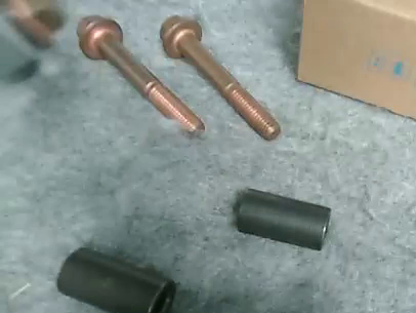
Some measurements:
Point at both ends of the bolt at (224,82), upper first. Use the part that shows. (164,21) and (276,136)
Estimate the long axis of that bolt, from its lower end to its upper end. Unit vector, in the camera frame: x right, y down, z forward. (-0.59, -0.65, 0.48)
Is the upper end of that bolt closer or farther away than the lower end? farther away
